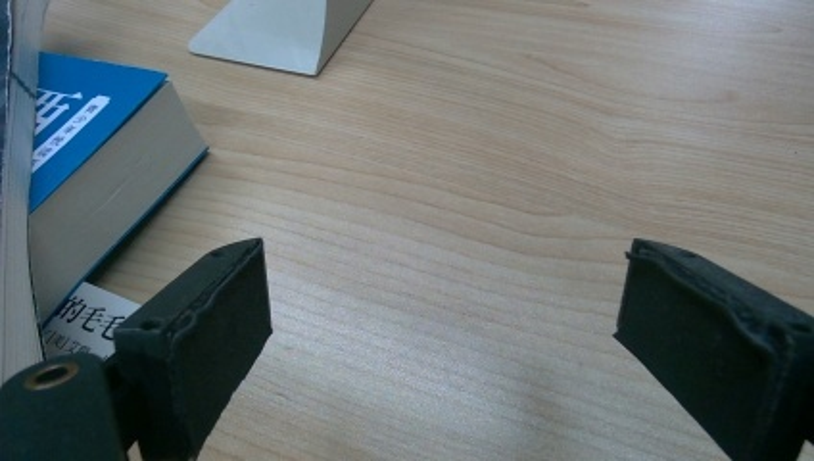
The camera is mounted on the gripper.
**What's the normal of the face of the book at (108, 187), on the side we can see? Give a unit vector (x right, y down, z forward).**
[0.94, 0.30, -0.15]

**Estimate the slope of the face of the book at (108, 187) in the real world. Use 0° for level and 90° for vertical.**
86 deg

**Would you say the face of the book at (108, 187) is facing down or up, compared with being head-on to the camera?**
Down

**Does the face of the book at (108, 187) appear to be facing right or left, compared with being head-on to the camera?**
Right

